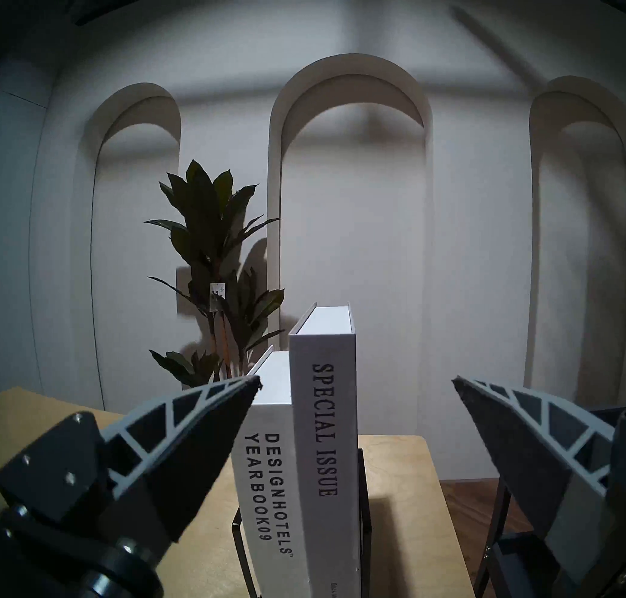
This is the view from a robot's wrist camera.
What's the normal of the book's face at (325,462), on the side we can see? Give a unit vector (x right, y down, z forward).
(-0.11, 0.10, -0.99)
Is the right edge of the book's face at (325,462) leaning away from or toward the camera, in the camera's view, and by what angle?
4° toward the camera
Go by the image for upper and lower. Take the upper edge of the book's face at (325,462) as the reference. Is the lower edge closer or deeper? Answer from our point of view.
deeper
